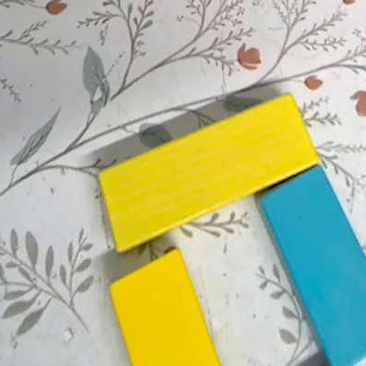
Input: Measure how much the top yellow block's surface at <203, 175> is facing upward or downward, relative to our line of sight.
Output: Up by 5 deg
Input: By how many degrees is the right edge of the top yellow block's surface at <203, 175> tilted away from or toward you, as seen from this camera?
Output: Away by 3 deg
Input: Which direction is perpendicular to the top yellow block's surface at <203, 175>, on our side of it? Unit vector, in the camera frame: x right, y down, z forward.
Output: (0.02, -0.08, -1.00)
